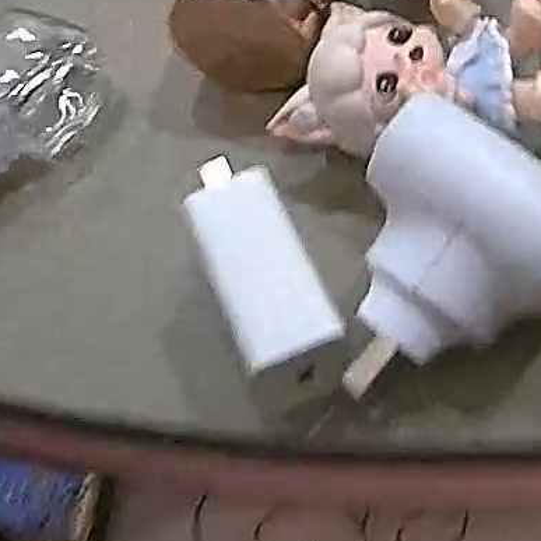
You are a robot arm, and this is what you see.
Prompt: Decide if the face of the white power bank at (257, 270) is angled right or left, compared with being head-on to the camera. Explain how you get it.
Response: Normal (right, down, forward): [-0.16, -0.40, -0.90]
Result: left

